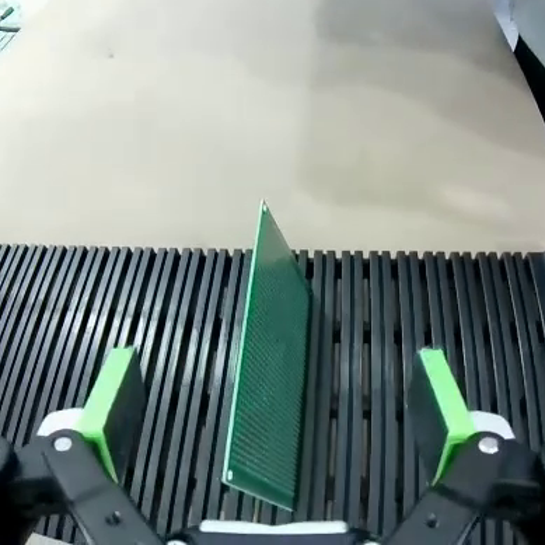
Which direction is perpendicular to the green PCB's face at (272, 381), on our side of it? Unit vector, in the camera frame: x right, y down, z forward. (0.95, -0.09, -0.31)
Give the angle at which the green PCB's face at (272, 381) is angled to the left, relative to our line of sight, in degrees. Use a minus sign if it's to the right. -71
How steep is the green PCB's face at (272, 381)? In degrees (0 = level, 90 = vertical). 78°
